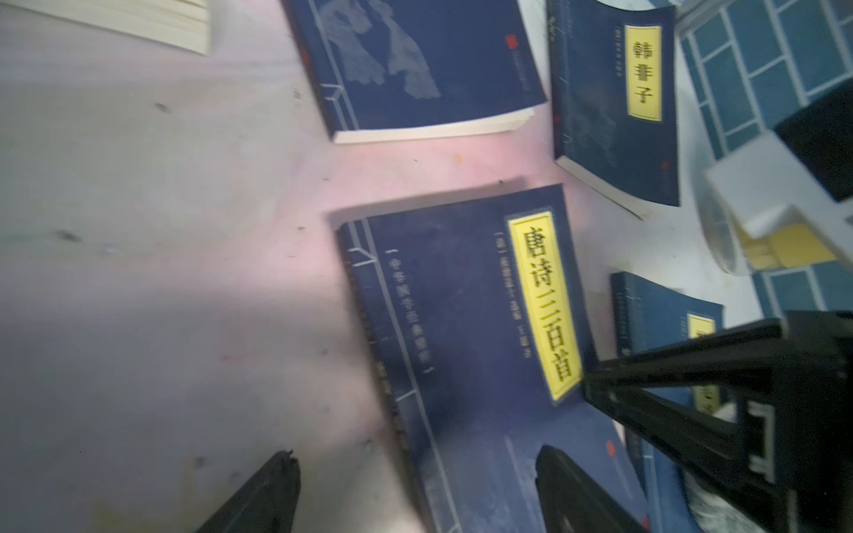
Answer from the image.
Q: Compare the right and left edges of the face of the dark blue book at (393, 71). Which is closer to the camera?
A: The left edge.
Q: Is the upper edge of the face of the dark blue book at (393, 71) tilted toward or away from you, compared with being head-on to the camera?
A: Away from me.
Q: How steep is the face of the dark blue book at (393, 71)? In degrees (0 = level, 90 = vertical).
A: 7°.
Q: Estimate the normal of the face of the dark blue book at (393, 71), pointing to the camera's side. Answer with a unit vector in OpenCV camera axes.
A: (0.44, -0.20, -0.88)
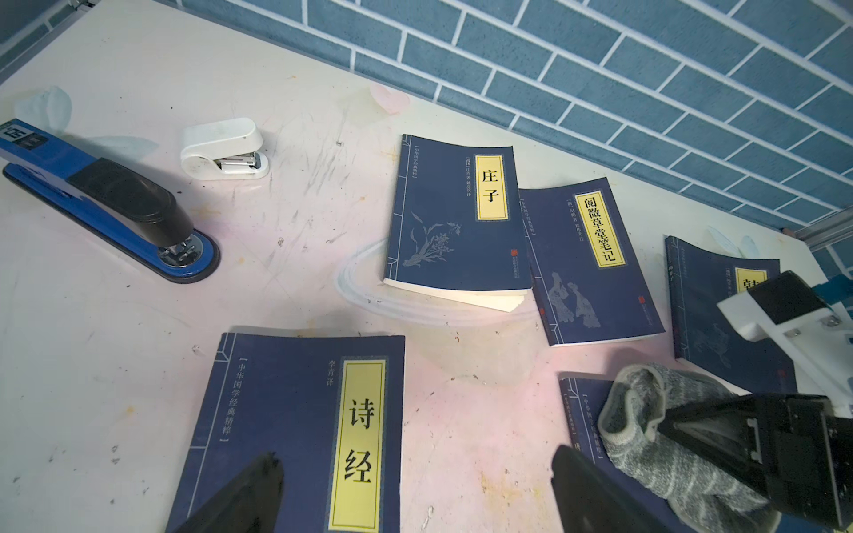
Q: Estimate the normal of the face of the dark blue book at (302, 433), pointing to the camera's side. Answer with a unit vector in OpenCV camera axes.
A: (0.04, -0.52, -0.85)
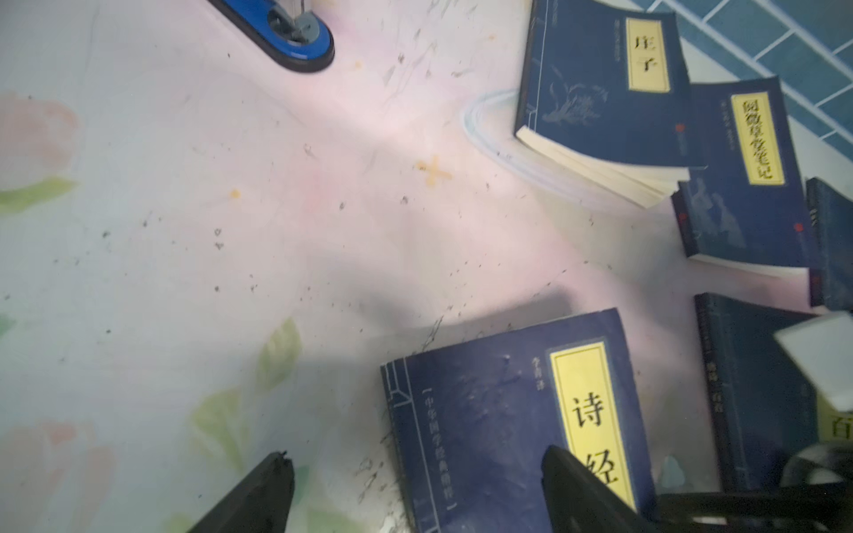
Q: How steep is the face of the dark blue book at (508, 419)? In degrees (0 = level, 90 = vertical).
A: 8°.
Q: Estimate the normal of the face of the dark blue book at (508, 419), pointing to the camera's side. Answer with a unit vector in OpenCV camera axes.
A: (0.25, -0.24, -0.94)
